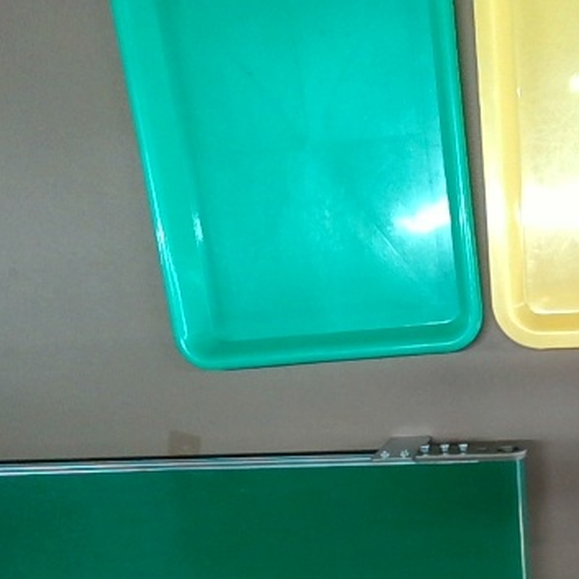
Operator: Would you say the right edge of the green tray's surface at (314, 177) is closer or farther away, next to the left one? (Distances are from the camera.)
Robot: Closer.
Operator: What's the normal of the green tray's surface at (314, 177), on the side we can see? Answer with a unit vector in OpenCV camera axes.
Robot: (-0.41, 0.04, -0.91)
